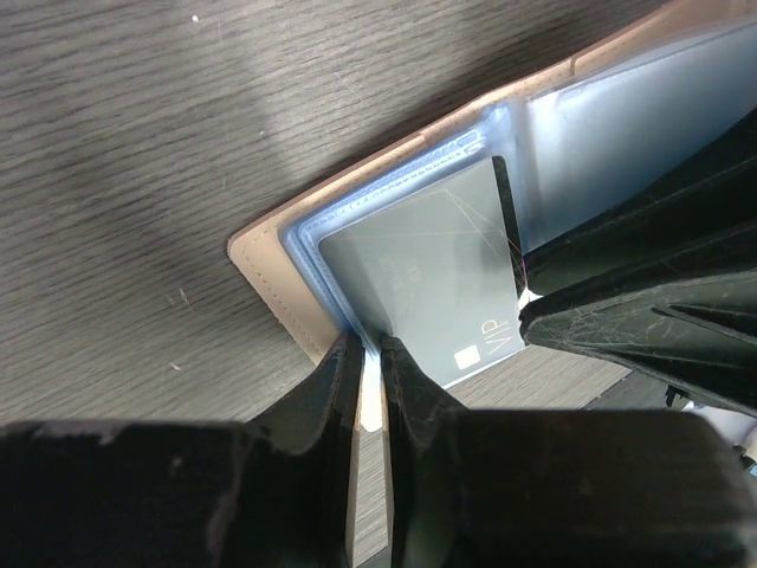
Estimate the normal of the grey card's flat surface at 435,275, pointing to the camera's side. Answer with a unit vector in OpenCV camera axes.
[0.34, 0.50, -0.80]
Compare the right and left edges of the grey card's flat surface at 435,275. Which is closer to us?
the left edge
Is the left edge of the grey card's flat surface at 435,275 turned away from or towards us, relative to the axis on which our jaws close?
towards us
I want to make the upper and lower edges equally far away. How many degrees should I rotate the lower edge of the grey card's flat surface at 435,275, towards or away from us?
turn it towards us by 32°
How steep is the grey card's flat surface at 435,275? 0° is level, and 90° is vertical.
10°
